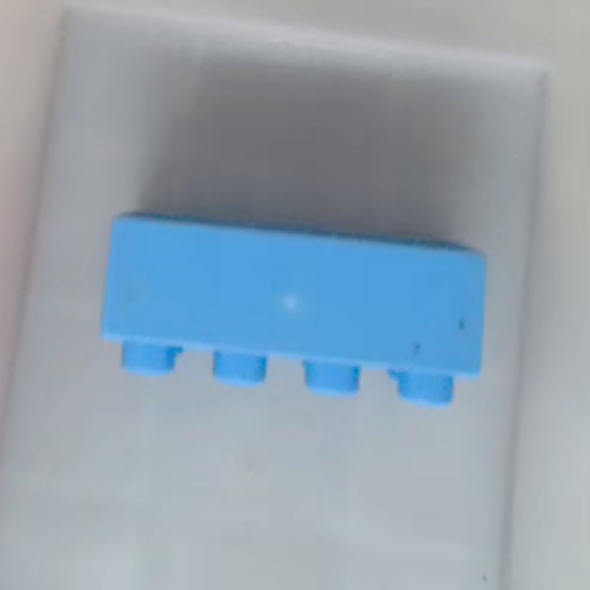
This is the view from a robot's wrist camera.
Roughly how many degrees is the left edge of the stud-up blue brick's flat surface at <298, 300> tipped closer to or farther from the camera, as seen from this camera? 1 degree closer
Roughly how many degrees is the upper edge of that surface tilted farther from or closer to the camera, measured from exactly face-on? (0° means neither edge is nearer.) 5 degrees closer
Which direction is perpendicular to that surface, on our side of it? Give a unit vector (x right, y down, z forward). (0.02, 0.09, -1.00)
